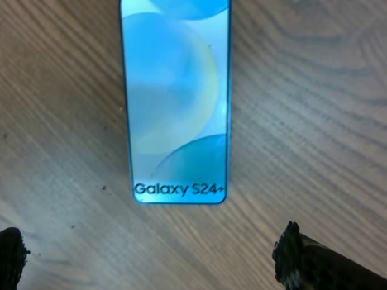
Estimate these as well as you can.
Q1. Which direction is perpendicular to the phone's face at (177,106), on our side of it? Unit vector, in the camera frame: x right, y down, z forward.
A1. (0.02, 0.25, -0.97)

